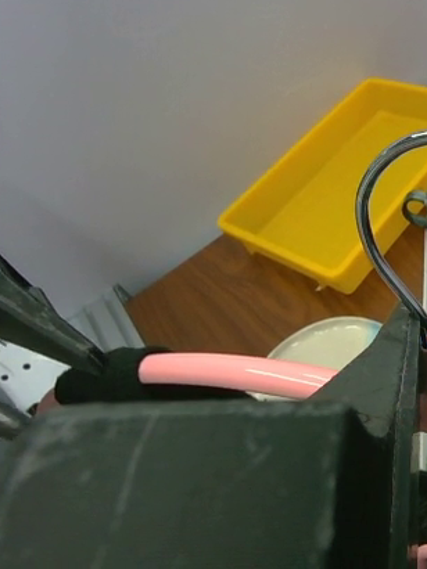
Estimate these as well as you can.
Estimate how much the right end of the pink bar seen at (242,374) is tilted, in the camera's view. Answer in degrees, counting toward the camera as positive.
45

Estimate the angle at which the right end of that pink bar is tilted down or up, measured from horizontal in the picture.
down by 6°

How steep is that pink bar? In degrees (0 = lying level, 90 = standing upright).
7°

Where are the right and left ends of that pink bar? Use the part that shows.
(336,384) and (140,363)

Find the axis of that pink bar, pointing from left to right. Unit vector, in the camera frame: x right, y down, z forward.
(0.68, 0.02, -0.73)

